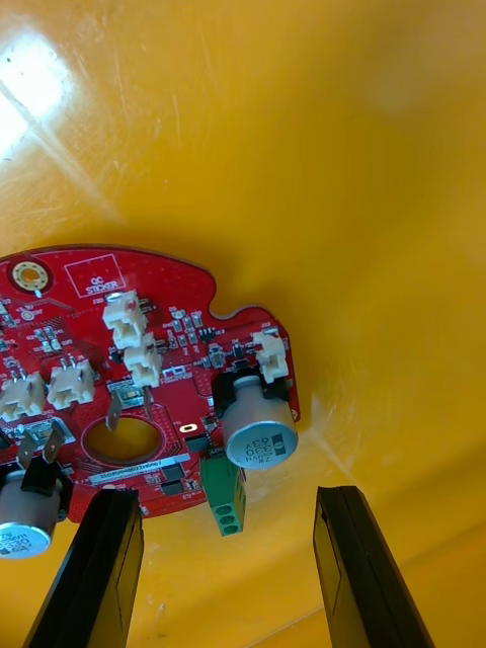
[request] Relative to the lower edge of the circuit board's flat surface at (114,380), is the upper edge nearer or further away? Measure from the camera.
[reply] nearer
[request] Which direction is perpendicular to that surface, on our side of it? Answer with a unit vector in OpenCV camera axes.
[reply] [0.12, 0.49, -0.86]
